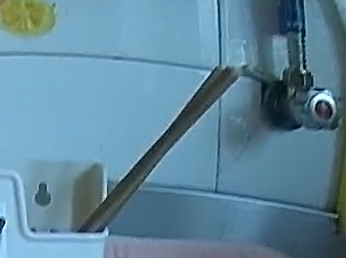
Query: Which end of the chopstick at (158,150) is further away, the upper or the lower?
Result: the lower end
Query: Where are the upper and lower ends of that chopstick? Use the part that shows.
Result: (233,66) and (84,236)
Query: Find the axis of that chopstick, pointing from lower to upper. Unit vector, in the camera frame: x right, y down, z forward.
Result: x=0.62, y=-0.74, z=-0.26
